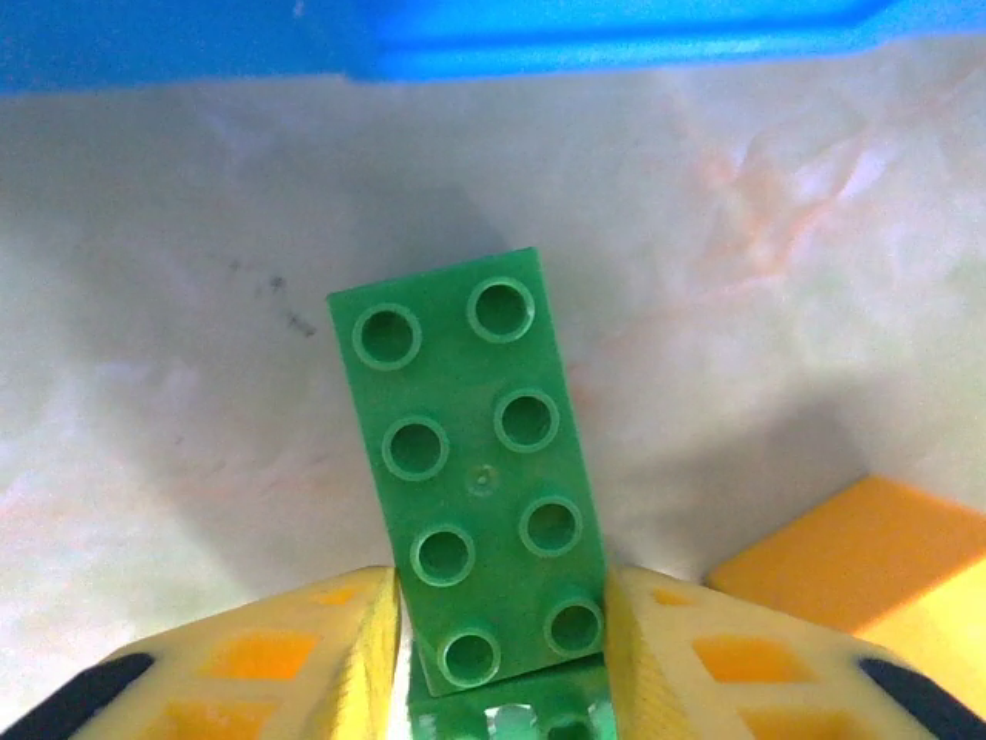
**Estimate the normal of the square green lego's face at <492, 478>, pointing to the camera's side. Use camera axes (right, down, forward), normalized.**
[0.06, 0.08, -0.99]

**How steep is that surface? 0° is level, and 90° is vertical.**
2 degrees

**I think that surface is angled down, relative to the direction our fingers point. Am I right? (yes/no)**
No

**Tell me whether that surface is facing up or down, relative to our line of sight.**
Down

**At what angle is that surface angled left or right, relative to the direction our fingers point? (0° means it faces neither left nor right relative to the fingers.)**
Right by 5 degrees

